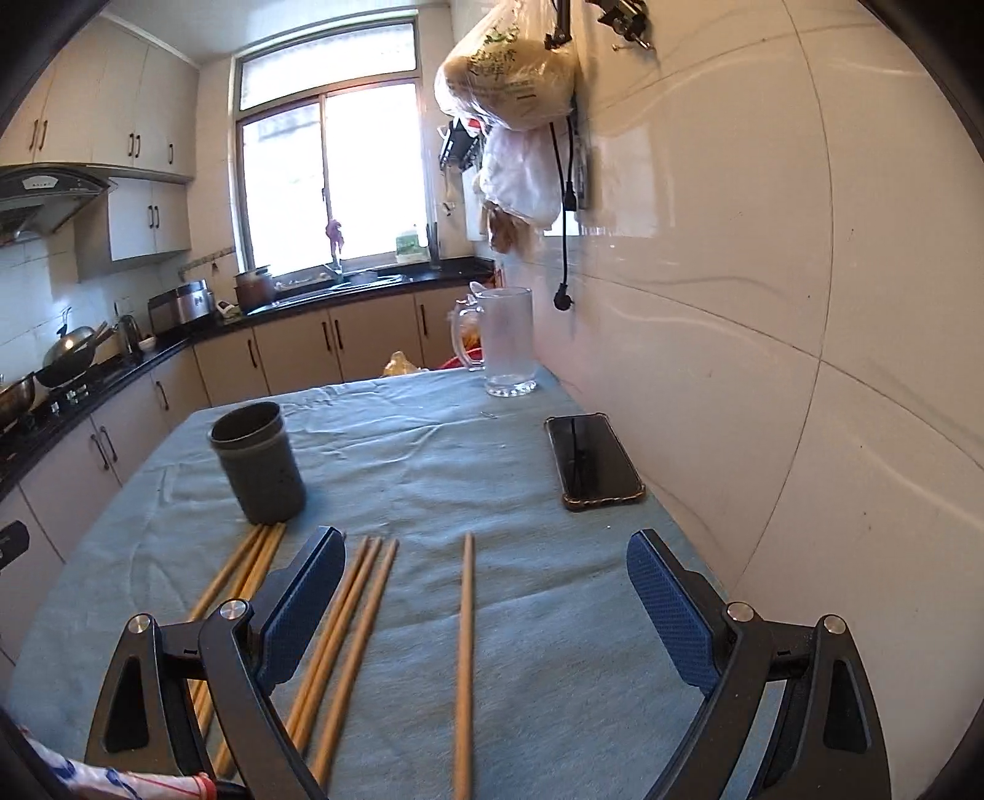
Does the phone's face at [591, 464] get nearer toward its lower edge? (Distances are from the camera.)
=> yes
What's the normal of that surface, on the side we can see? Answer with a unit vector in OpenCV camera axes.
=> [-0.10, -0.90, -0.43]
